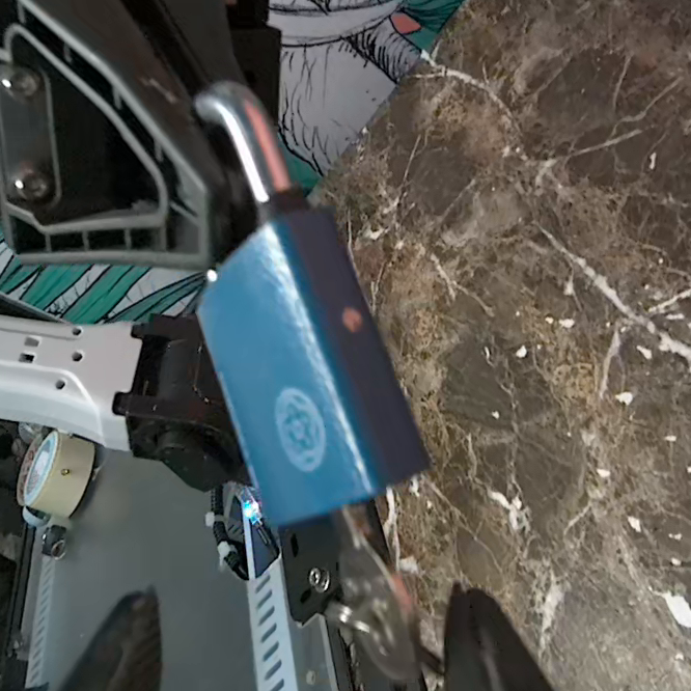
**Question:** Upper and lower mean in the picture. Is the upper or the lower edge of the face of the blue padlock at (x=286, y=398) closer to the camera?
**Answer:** Upper

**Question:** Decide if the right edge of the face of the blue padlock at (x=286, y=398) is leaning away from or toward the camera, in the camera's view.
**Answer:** Toward

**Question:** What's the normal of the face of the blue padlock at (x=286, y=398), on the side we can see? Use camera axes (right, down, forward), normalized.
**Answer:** x=-0.64, y=0.19, z=-0.75

